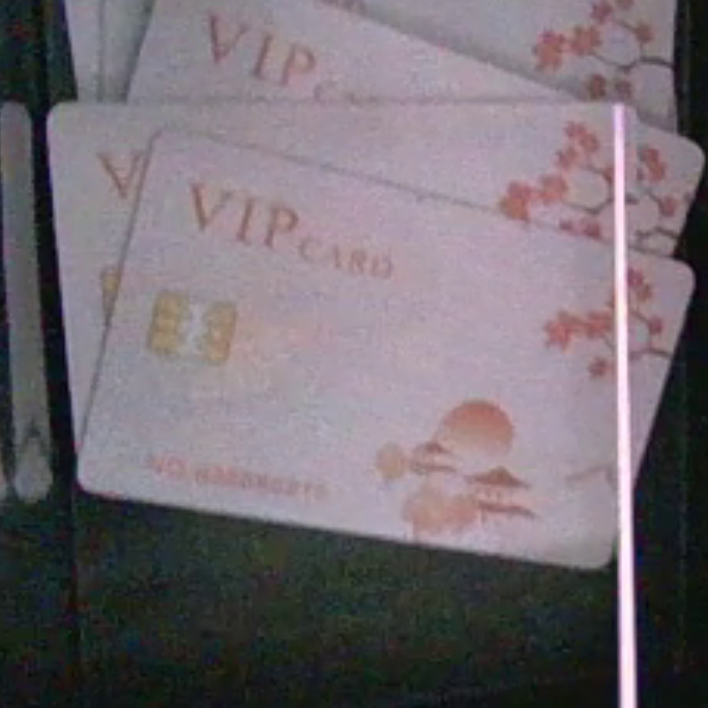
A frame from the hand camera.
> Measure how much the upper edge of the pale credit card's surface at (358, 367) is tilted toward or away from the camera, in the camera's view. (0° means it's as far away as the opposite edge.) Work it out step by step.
Normal (right, down, forward): [0.14, 0.19, -0.97]
Result: 12 deg toward the camera
